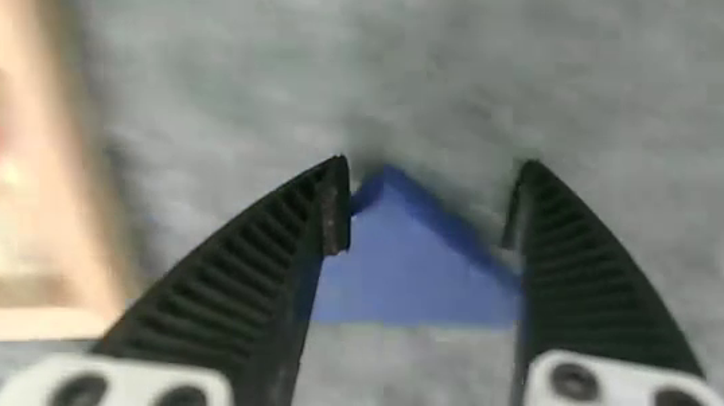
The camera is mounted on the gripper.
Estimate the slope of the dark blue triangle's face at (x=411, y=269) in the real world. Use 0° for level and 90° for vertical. 4 degrees
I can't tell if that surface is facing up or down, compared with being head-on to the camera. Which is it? down
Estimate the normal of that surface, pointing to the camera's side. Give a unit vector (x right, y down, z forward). (-0.04, 0.56, -0.83)
